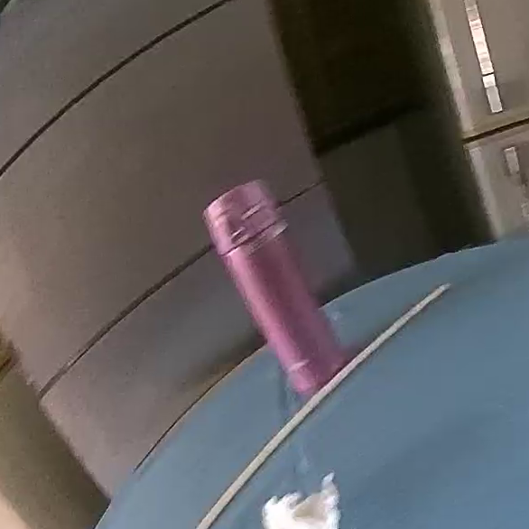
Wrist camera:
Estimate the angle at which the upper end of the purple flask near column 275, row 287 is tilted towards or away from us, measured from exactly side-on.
towards by 13°
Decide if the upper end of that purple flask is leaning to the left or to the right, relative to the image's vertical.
left
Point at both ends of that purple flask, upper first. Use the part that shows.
column 231, row 189 and column 327, row 384
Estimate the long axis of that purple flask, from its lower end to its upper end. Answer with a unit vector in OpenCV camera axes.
(-0.48, -0.86, -0.17)
